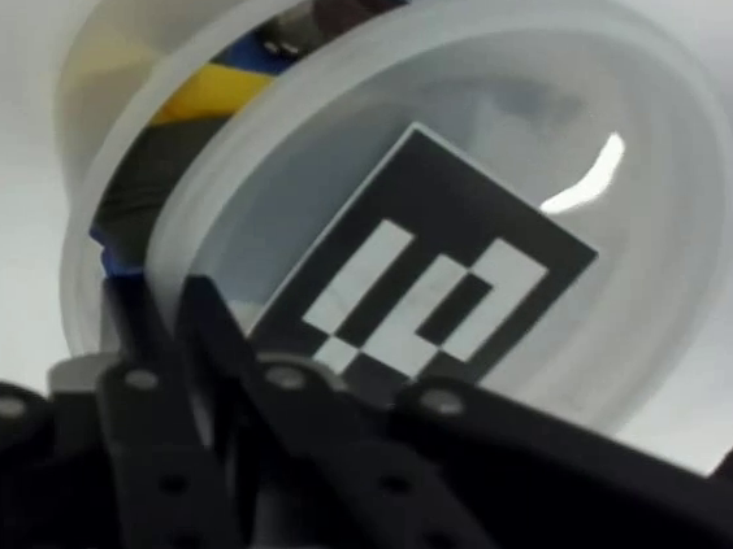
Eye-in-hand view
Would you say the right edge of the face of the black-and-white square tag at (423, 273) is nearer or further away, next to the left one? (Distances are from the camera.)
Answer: Further away.
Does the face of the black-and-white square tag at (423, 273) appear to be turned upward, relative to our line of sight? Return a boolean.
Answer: False
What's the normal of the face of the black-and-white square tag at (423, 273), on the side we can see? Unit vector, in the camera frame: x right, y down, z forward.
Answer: (0.44, 0.50, -0.75)
